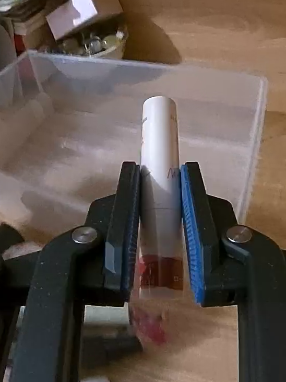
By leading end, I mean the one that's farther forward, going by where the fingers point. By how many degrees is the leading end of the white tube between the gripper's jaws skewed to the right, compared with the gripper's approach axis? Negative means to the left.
0
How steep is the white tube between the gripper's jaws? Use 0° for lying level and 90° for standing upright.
13°
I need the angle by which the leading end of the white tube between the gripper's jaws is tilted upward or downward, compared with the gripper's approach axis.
upward by 33°
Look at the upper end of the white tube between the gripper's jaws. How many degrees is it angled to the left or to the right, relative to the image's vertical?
0°
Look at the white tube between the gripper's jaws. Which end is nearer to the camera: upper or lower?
the lower end
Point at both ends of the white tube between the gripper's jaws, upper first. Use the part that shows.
column 160, row 96 and column 160, row 298
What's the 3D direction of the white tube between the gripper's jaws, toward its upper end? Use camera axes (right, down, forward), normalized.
x=0.03, y=-0.91, z=0.42
